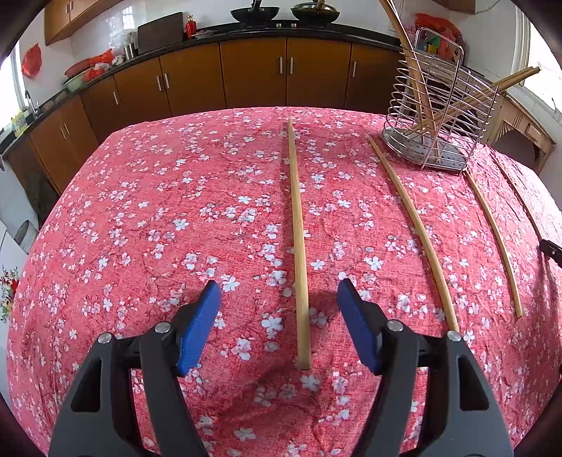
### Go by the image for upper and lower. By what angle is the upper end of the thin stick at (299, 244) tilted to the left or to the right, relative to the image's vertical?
3° left

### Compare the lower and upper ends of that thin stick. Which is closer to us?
lower

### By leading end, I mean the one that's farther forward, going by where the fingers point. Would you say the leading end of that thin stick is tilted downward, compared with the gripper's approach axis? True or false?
false

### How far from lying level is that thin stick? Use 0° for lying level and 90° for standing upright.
0°

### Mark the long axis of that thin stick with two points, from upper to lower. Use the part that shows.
(289, 118) and (304, 370)

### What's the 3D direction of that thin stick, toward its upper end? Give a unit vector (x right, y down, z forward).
(0.00, -0.79, 0.61)

